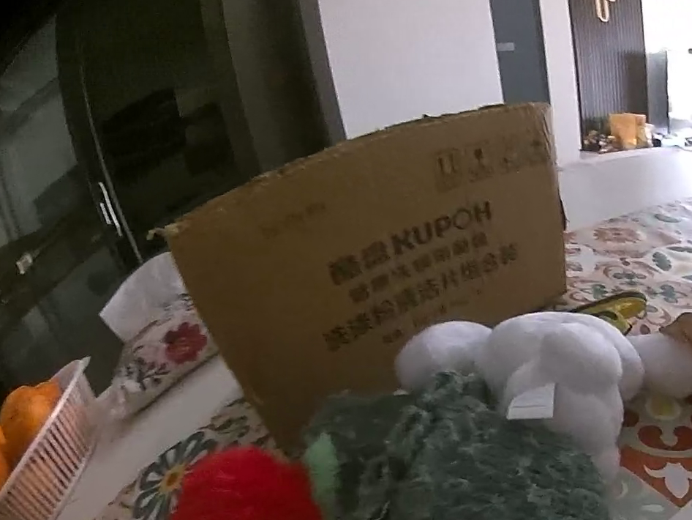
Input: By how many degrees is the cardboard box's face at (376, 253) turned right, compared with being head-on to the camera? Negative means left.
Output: 24
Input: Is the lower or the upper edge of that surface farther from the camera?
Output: Lower.
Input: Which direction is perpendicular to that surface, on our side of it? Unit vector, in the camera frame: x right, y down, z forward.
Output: x=0.35, y=0.20, z=-0.91
